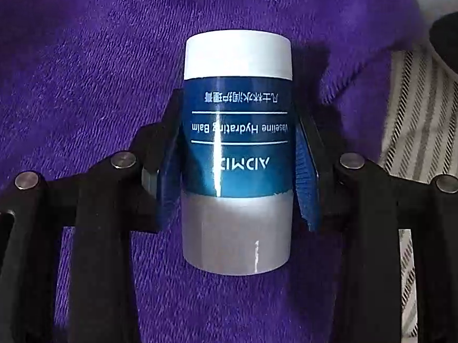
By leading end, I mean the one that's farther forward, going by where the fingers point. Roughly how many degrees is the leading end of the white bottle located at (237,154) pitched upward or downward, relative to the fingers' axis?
54 degrees up.
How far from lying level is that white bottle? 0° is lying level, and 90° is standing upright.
7 degrees.
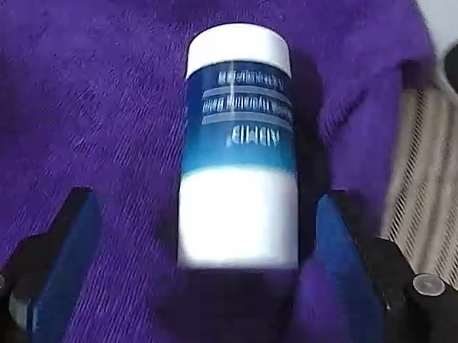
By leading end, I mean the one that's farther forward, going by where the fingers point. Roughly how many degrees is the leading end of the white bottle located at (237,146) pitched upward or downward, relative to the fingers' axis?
48 degrees up.
